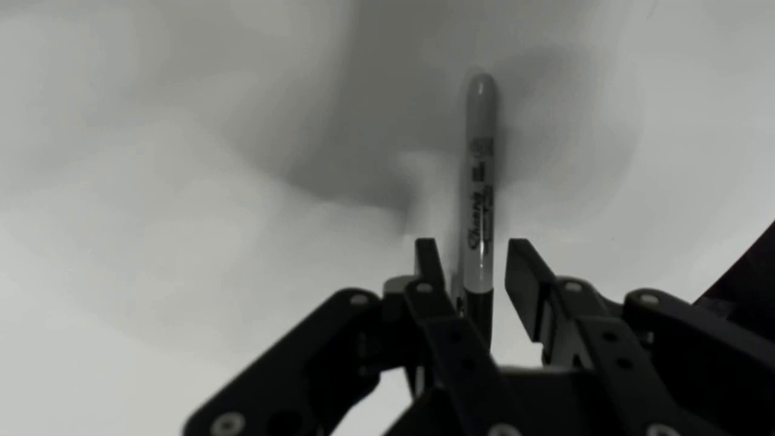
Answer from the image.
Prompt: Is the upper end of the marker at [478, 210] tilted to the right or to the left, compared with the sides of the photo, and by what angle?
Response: to the right by 1°

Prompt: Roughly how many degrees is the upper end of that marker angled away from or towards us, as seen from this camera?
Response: towards us by 19°

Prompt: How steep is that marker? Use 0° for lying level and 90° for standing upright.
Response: 13°

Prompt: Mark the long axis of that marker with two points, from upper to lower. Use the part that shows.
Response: [481, 73] and [475, 345]

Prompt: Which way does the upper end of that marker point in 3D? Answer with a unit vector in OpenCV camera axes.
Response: x=-0.05, y=-0.95, z=-0.32

